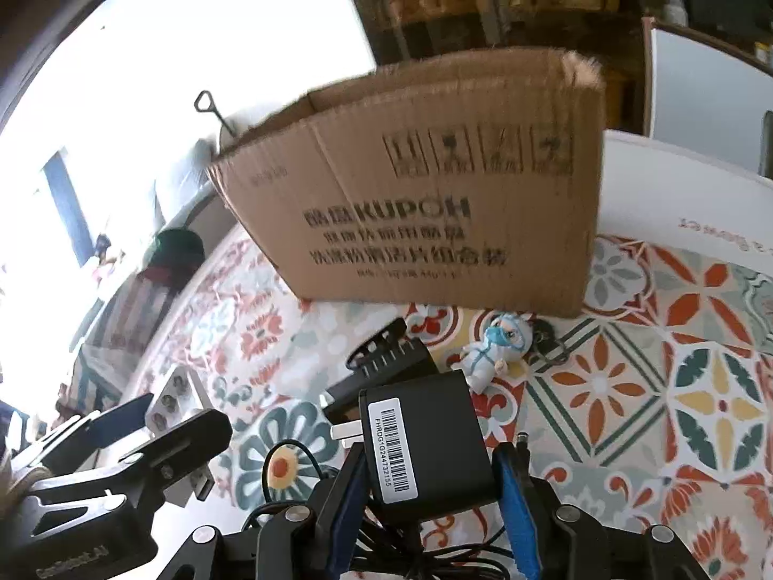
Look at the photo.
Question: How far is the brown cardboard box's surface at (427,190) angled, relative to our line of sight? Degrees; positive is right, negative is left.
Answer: -19

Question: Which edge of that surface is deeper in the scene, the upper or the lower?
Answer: The lower edge

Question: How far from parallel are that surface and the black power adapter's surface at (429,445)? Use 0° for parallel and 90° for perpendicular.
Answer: 81°

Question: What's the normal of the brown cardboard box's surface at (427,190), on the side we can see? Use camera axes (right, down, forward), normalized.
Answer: [-0.33, 0.76, -0.56]

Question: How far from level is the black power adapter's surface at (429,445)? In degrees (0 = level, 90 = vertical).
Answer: 9°

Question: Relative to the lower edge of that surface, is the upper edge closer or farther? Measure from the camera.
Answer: Farther

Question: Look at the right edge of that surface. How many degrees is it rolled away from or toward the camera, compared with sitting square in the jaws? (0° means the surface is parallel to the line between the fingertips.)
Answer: Toward the camera by 5°

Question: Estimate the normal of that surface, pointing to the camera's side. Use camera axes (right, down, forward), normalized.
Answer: [-0.19, -0.75, -0.63]

